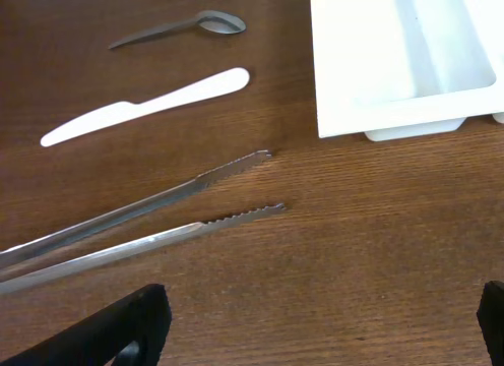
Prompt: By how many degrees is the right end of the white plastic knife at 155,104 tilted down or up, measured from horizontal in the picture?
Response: 16° up.

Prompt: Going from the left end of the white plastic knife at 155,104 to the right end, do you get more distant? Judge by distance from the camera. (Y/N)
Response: N

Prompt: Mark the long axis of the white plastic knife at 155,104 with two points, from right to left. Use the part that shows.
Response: 250,76 and 37,138

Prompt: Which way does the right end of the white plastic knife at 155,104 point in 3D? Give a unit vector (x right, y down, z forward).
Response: (0.93, -0.26, -0.26)

